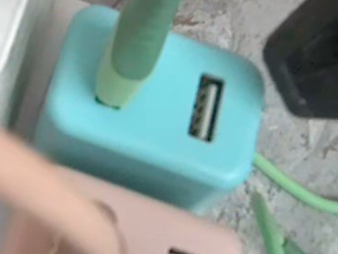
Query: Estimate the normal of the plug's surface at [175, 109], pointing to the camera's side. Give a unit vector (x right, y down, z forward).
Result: [0.29, -0.25, -0.93]
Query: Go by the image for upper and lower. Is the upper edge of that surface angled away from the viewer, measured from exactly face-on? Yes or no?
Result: Yes.
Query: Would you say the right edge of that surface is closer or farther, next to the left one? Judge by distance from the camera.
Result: Farther.
